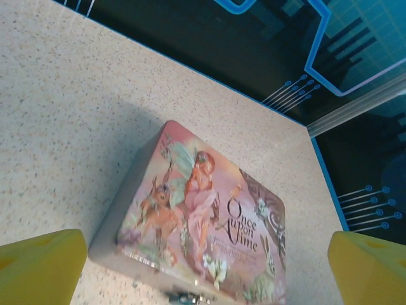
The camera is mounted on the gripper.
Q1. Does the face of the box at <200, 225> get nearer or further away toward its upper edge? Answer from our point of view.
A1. further away

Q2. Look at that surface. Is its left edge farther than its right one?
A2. nope

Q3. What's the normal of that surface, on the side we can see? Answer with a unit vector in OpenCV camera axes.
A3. x=0.63, y=-0.41, z=-0.66

